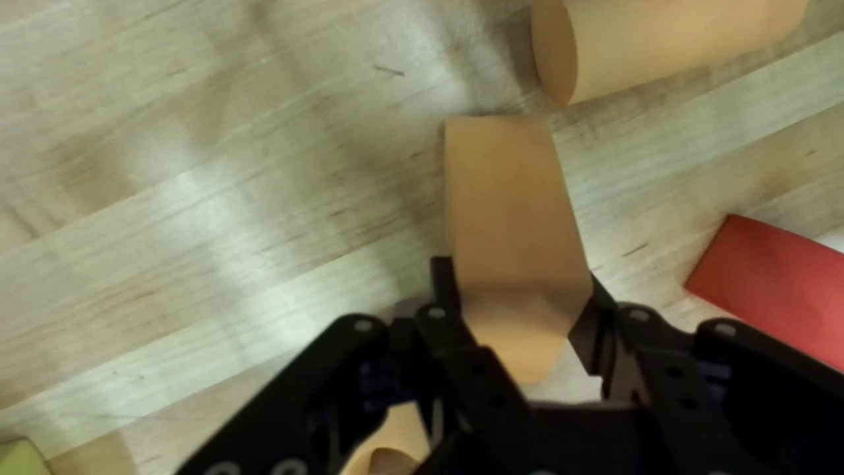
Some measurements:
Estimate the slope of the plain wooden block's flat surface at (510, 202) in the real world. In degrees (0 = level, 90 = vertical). 47 degrees
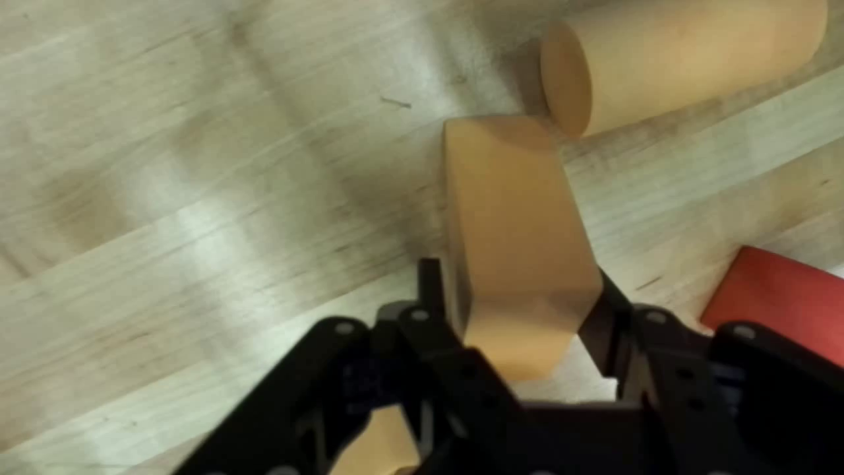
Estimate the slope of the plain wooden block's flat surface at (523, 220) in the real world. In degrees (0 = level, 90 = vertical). 46 degrees
